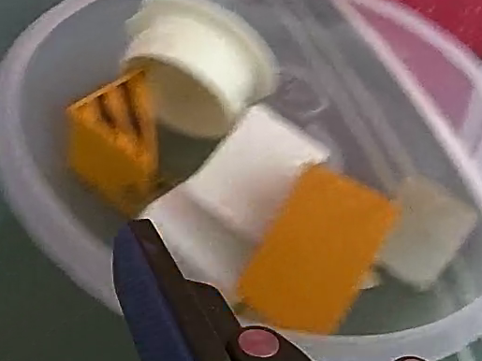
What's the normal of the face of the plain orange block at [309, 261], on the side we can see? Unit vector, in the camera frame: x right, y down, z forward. (-0.14, -0.10, -0.99)
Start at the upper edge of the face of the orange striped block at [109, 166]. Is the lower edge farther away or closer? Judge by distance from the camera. farther away
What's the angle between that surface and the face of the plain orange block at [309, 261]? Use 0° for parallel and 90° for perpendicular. 47 degrees
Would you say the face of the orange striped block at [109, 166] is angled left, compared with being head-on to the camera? yes
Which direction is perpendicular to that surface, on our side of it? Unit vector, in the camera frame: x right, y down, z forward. (-0.55, 0.50, -0.67)
